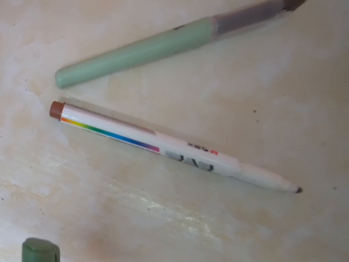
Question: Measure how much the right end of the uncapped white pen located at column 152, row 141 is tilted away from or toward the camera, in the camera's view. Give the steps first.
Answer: Ends: right column 301, row 191; left column 51, row 107
Axis, left to right (right, down, forward): (0.89, 0.35, 0.28)
Result: 16° away from the camera

